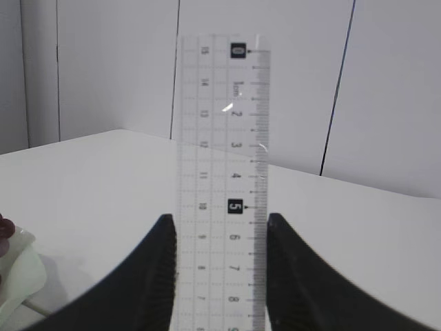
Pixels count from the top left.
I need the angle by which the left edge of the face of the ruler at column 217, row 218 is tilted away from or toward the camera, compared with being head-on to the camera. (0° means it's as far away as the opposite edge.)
Away by 5°.
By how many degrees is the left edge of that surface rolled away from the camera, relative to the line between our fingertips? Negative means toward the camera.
5
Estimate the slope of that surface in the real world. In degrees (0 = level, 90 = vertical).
76°.
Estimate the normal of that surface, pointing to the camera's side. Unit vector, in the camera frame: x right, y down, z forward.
x=-0.07, y=0.06, z=-1.00
